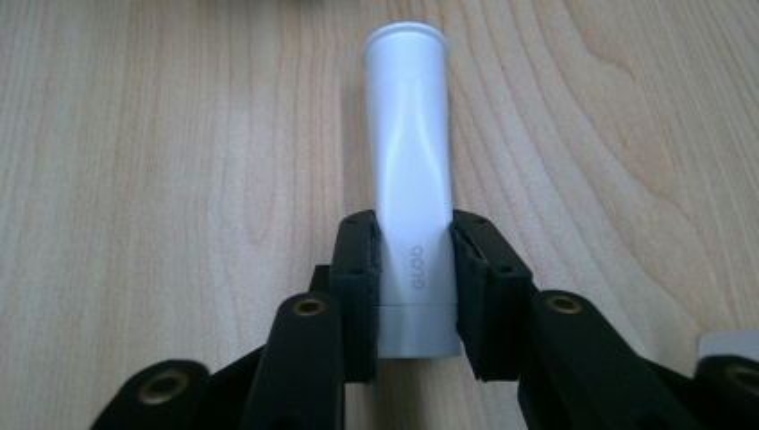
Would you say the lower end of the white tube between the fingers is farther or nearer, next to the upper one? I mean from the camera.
Nearer.

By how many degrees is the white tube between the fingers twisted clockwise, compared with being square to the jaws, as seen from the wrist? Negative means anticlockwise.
-2

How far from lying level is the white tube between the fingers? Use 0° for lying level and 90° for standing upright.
10°.

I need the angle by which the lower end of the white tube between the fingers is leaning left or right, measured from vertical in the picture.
3° right.

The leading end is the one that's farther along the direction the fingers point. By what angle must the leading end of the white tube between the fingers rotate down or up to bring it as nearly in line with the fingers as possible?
Turn it 63° down.

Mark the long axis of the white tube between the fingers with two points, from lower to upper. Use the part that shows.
421,356 and 406,23

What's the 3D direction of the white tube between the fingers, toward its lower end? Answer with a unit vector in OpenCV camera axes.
(0.03, 0.99, -0.15)

